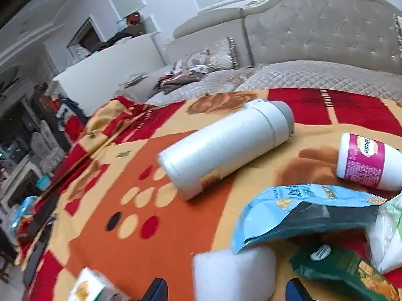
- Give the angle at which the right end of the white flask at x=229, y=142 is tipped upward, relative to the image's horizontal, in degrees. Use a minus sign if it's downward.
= 29
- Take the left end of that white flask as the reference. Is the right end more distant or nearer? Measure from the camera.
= More distant
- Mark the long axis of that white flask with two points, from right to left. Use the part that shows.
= x=292, y=111 and x=169, y=179
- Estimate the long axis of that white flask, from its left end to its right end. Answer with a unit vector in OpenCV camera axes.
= [0.84, -0.51, 0.22]
